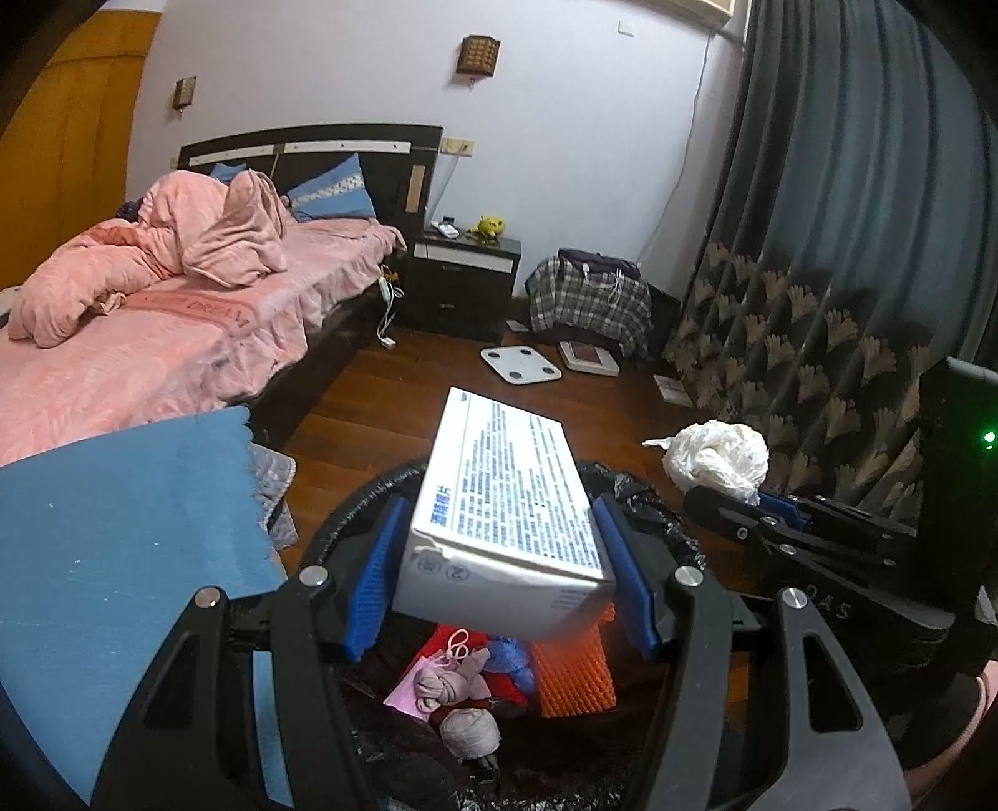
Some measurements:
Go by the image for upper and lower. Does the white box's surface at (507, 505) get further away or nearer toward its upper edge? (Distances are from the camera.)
Further away.
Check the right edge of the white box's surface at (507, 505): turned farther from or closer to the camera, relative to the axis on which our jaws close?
Farther from the camera.
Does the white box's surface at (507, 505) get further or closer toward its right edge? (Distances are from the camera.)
Further.
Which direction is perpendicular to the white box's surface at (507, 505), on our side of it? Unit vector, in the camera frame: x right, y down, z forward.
(0.32, -0.87, -0.38)
